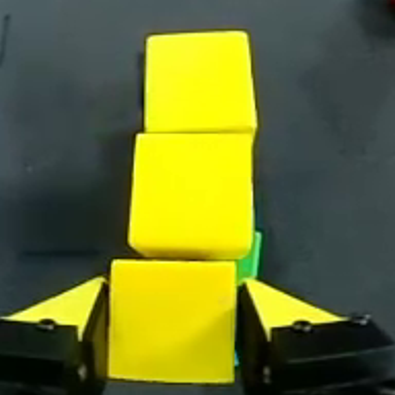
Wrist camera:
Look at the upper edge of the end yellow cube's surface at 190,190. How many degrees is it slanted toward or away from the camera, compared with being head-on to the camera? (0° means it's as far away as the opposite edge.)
Away by 23°.

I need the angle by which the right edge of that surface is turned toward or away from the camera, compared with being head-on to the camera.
Toward by 7°.

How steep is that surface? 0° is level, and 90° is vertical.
9°.

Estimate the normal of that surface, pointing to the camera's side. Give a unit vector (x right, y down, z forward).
[-0.09, -0.37, -0.93]

